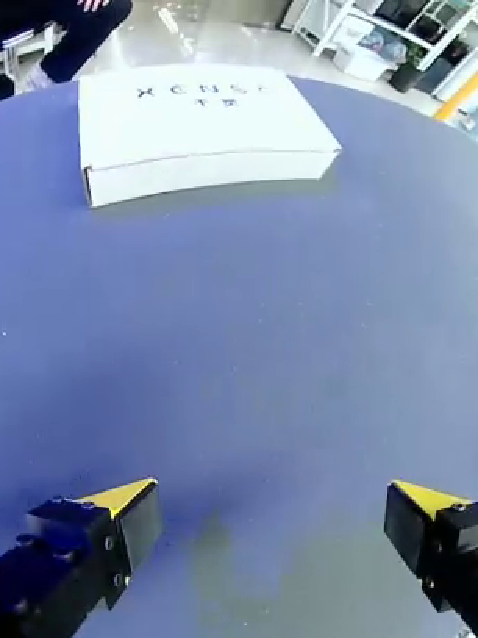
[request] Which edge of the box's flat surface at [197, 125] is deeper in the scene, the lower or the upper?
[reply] Upper
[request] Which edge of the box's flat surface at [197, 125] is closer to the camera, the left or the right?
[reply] Left
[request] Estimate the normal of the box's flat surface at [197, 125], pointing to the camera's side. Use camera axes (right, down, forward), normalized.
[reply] x=0.27, y=-0.31, z=-0.91
